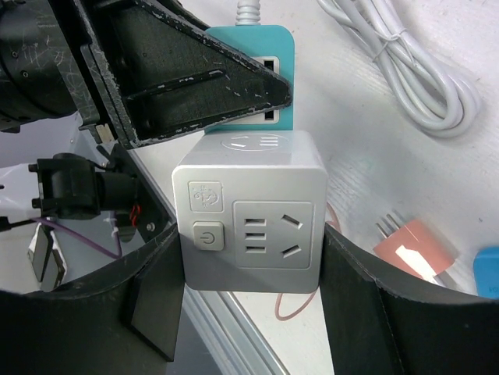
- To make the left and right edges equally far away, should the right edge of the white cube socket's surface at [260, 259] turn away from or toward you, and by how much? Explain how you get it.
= Normal (right, down, forward): (-0.09, 0.32, -0.94)
Result: Turn it 4° away from me.
